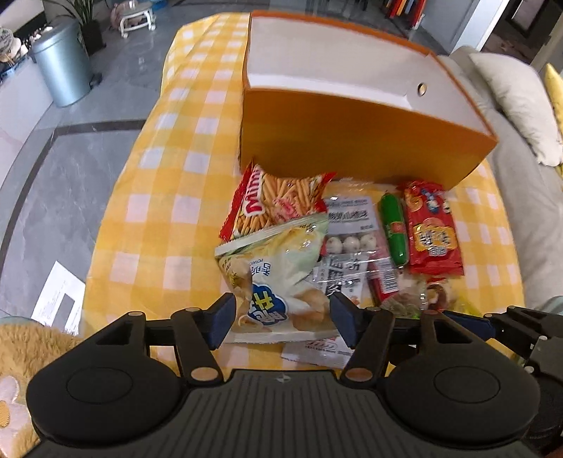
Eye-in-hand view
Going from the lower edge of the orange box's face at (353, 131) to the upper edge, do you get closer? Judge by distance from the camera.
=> Yes.
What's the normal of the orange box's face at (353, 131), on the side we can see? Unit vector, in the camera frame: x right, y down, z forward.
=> x=0.06, y=0.90, z=-0.43
